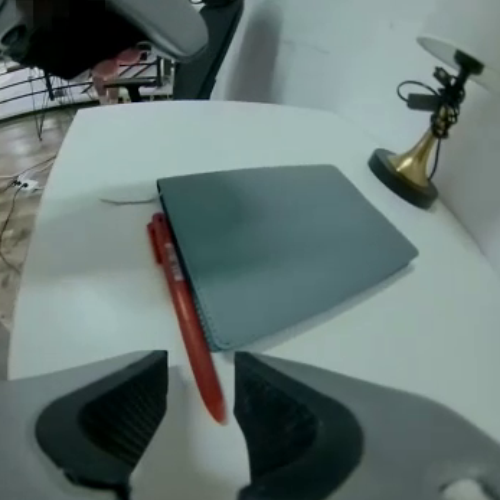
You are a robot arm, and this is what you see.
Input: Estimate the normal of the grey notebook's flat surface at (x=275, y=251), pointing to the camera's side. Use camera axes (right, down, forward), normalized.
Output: x=0.25, y=-0.58, z=-0.77
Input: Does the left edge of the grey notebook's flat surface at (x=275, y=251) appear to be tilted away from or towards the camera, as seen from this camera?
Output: towards the camera
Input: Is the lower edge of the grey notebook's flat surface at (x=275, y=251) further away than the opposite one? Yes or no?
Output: no
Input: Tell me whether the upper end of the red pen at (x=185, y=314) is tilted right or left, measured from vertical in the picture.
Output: left
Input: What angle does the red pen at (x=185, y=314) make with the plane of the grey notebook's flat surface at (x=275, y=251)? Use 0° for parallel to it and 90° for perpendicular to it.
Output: 0°
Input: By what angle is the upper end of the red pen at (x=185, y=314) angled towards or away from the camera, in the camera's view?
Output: 22° away from the camera
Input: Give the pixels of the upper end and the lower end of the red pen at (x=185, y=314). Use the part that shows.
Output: (x=153, y=214) and (x=224, y=422)
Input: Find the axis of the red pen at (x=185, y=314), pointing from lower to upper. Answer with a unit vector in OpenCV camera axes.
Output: x=-0.45, y=-0.78, z=0.44
